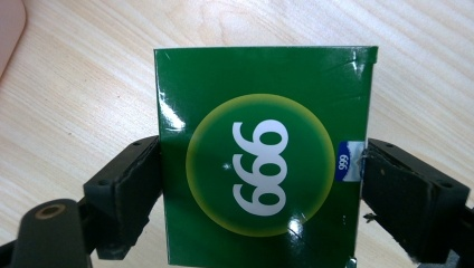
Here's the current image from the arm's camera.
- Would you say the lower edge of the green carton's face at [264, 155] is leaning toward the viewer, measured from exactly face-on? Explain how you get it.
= Normal (right, down, forward): (-0.09, 0.19, -0.98)
Result: No.
